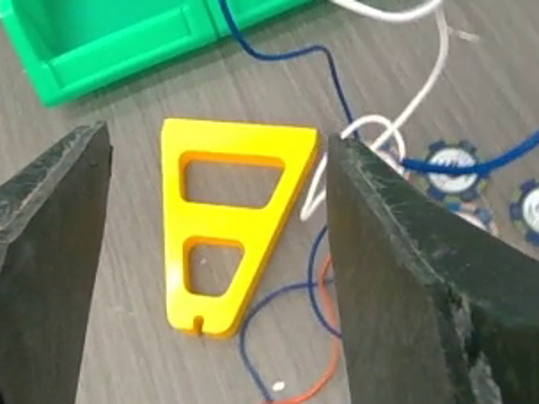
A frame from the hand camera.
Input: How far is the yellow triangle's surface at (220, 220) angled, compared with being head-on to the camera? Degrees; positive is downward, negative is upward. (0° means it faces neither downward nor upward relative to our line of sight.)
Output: -23
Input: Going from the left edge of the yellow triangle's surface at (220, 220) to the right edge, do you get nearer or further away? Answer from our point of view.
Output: nearer
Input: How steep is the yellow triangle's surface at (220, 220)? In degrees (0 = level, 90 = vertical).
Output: 1°
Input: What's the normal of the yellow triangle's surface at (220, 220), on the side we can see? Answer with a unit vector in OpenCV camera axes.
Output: x=-0.16, y=-0.40, z=-0.90
